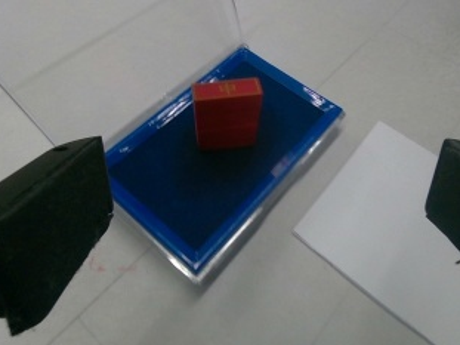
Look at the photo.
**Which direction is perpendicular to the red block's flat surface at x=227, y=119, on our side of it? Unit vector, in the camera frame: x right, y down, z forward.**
[0.10, 0.84, -0.54]

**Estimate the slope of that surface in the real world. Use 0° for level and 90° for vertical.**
87°

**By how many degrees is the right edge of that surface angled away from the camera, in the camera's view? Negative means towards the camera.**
8

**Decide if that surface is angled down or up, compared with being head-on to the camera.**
Down

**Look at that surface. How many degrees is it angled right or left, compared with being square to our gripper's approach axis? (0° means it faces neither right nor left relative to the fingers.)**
Right by 10°

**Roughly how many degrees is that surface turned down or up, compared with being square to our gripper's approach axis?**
Down by 41°

